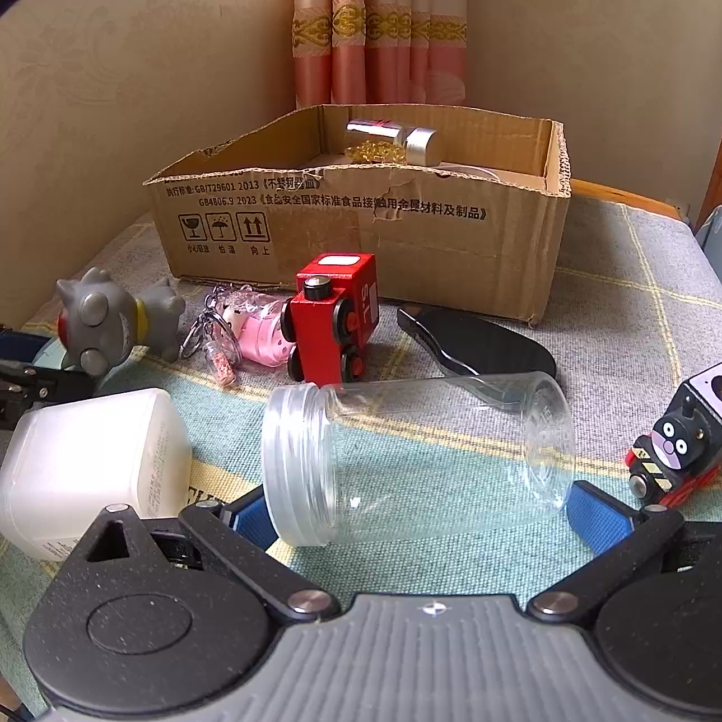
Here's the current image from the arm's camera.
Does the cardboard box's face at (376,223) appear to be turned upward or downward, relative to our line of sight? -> Down.
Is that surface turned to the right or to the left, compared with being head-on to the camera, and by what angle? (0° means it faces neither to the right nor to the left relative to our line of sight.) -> Left by 21°.
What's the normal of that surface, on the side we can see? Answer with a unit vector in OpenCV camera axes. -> [-0.34, 0.67, -0.66]
